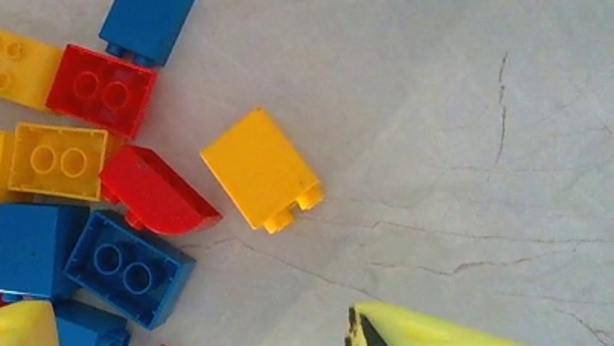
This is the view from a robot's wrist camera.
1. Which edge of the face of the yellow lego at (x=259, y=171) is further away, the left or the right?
the left edge
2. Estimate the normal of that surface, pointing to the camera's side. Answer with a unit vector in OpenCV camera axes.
x=-0.10, y=-0.05, z=-0.99
